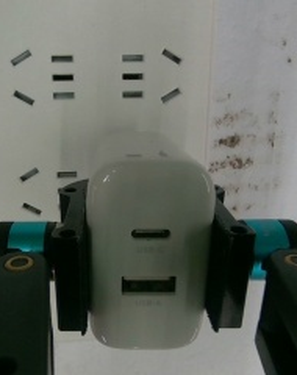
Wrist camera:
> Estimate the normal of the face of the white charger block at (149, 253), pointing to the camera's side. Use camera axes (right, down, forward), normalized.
[0.16, 0.25, -0.96]
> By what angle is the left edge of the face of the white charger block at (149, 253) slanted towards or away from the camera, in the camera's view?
Towards by 10°.
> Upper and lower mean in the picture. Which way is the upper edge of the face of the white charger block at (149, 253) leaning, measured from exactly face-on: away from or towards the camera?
Towards.
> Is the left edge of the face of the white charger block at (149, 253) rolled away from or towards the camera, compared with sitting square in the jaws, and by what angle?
Towards by 1°.
